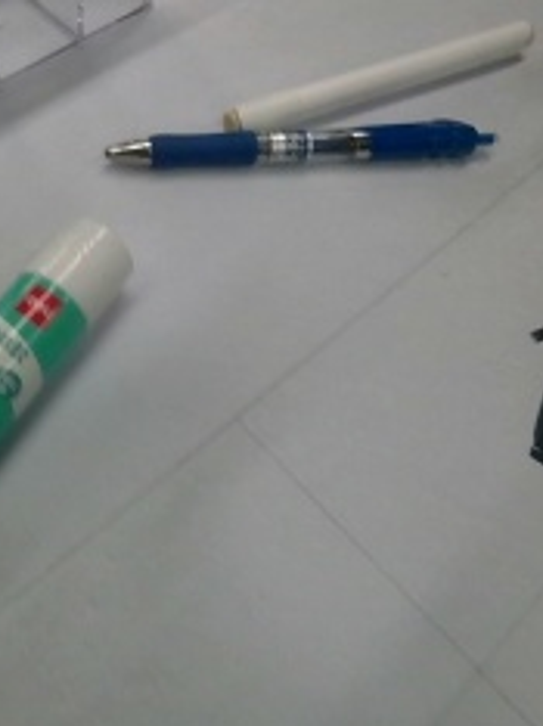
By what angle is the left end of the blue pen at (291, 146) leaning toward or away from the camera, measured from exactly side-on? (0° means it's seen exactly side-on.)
20 deg toward
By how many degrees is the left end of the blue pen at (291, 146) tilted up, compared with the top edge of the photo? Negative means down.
-2
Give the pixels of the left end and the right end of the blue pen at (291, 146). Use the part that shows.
(106, 153) and (494, 140)
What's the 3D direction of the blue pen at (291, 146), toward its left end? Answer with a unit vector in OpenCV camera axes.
[-0.95, 0.08, -0.29]
